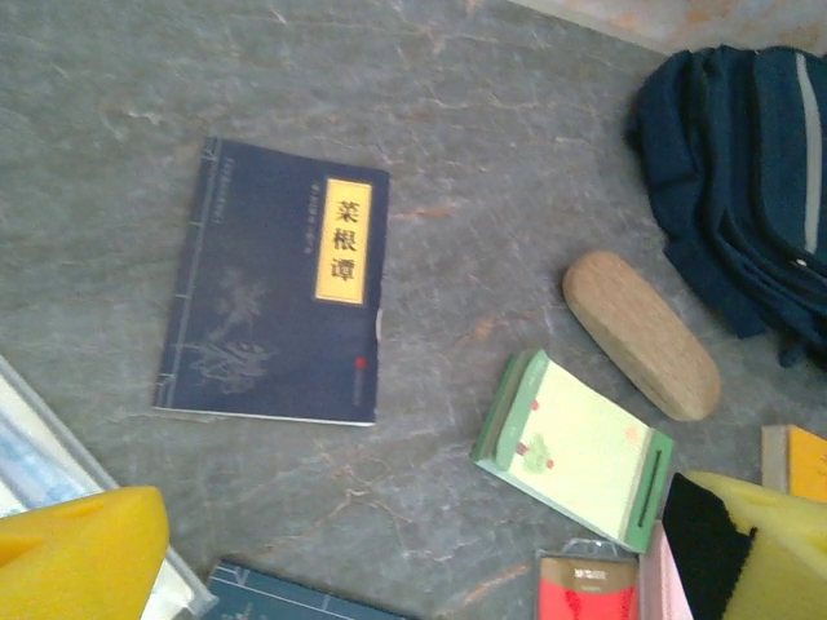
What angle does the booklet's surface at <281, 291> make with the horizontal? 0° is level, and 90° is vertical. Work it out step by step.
Normal (right, down, forward): (0.28, -0.29, -0.92)
Up: (0.35, -0.27, -0.90)
Result: 4 degrees
